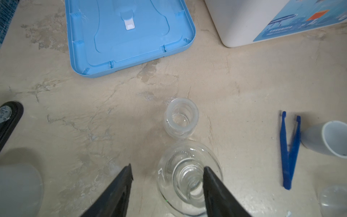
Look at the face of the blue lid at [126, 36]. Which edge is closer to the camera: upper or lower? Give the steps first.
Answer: Normal (right, down, forward): (0.02, -0.26, -0.97)
Result: lower
